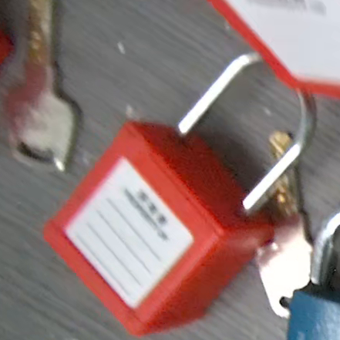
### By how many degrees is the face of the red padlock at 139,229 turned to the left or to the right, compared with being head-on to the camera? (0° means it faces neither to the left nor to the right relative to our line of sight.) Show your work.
Normal (right, down, forward): x=-0.72, y=0.02, z=-0.69
Result: 48° to the left.

